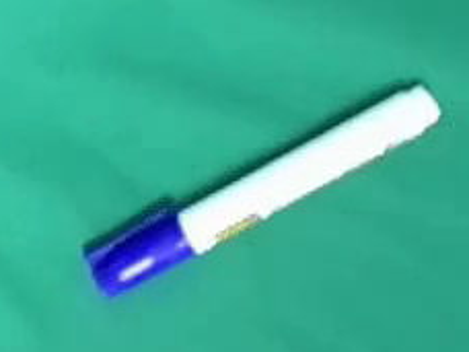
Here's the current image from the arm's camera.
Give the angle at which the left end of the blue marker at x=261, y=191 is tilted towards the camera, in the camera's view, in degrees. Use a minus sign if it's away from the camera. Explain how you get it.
Ends: left x=94, y=279; right x=435, y=99
Axis, right to left (right, down, forward): [-0.88, 0.48, -0.01]
Result: 1
